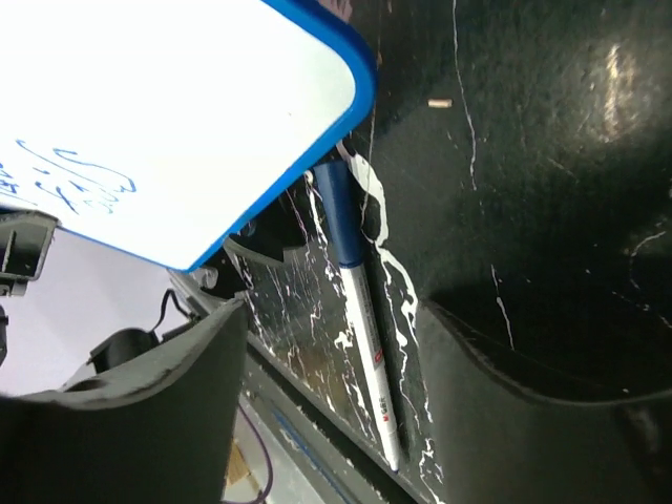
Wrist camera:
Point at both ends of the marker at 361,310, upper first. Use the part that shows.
328,162 and 397,471
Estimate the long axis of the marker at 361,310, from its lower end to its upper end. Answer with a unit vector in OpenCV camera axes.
x=-0.21, y=-0.91, z=-0.36
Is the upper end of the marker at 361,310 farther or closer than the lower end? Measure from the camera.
closer
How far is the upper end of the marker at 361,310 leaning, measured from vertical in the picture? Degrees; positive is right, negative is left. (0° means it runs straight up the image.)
-12
